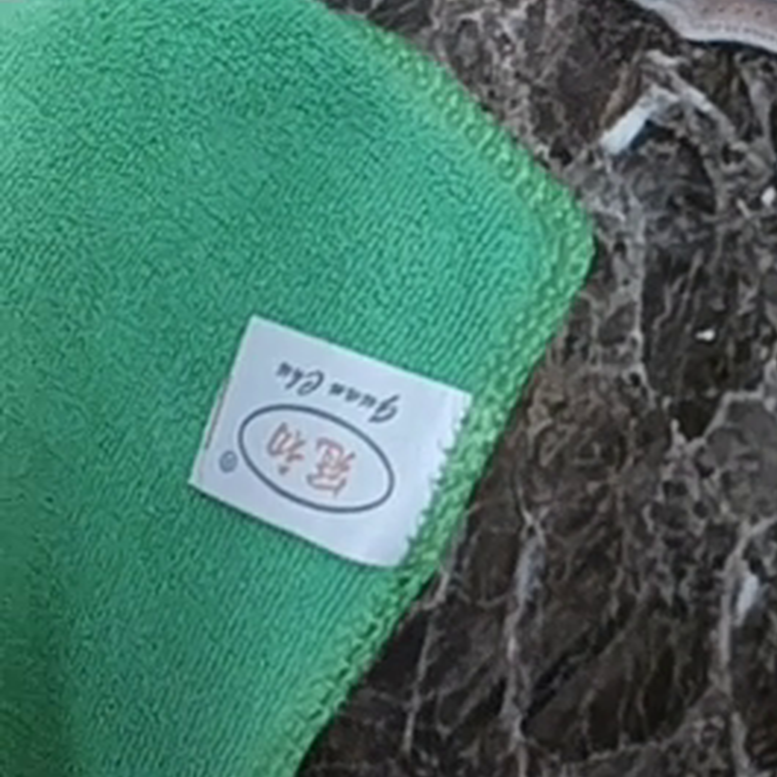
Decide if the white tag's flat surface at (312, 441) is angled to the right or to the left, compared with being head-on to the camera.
Left
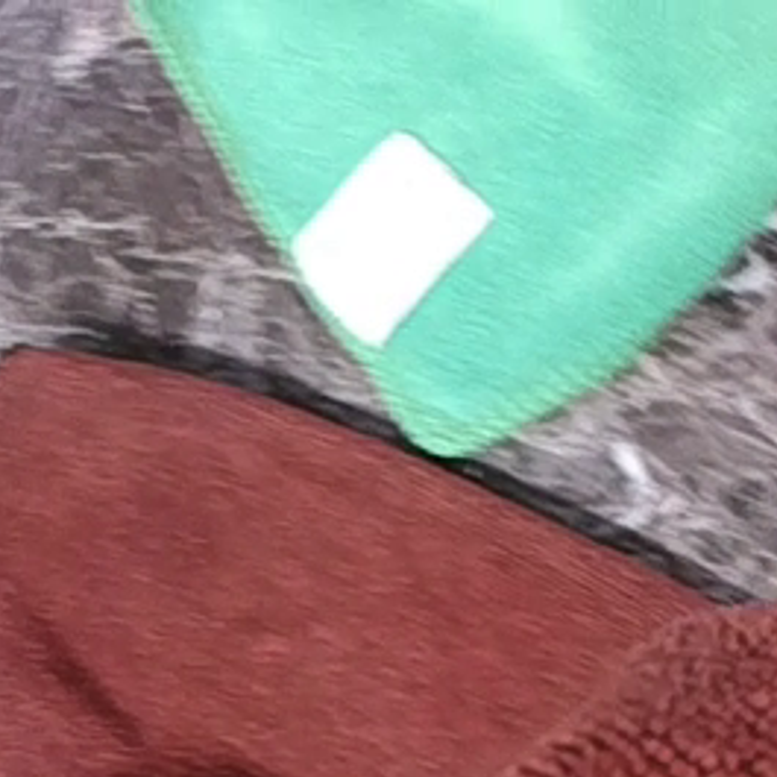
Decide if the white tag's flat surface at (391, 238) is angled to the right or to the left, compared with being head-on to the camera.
Left
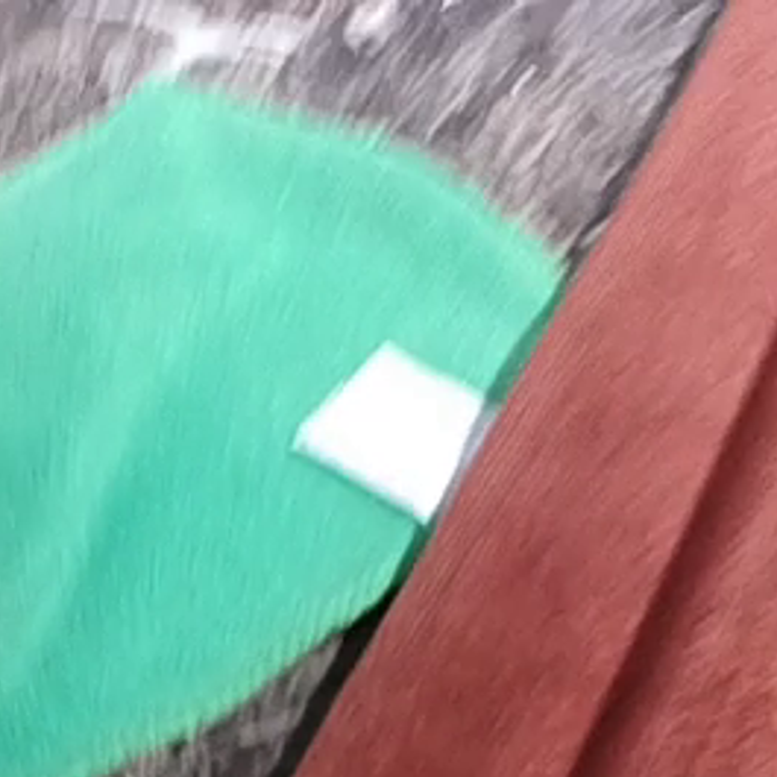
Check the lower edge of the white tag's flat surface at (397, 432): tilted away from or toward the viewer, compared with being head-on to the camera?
Toward
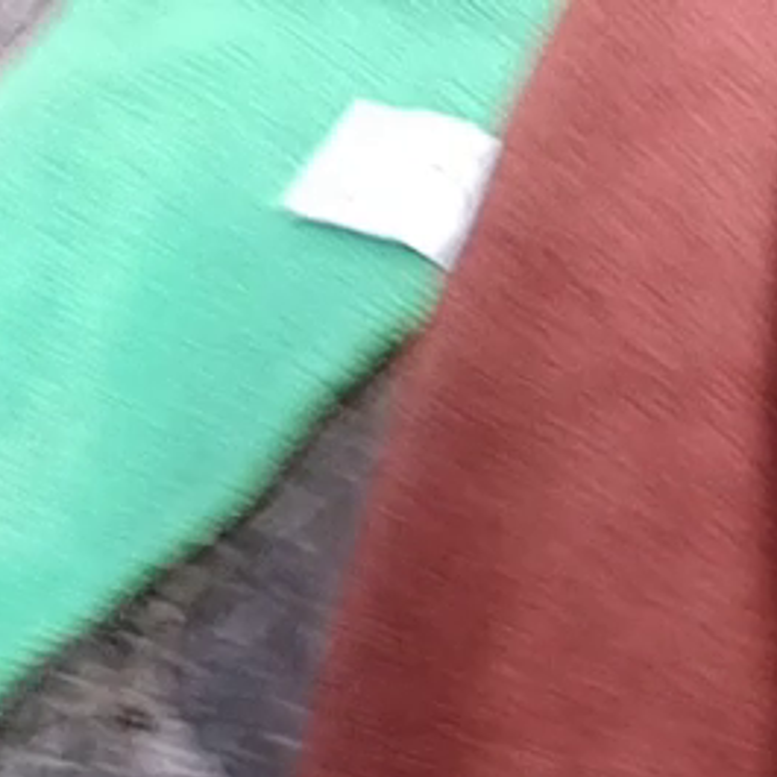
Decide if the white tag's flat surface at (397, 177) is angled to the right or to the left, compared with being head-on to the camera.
Left
